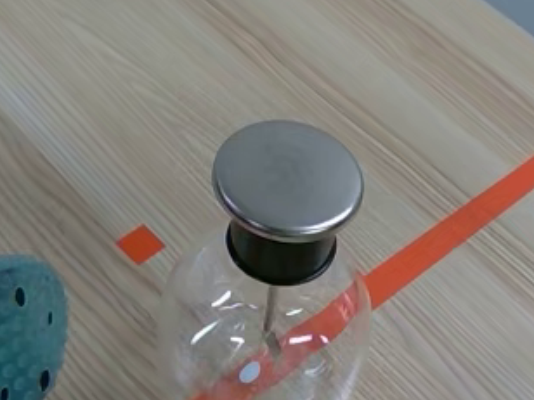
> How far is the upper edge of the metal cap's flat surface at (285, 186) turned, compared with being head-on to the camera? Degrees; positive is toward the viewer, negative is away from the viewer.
-40
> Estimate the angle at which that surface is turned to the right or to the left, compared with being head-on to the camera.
8° to the right
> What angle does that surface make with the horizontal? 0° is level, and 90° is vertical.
2°
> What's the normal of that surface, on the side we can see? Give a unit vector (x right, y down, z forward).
(0.08, -0.63, -0.77)
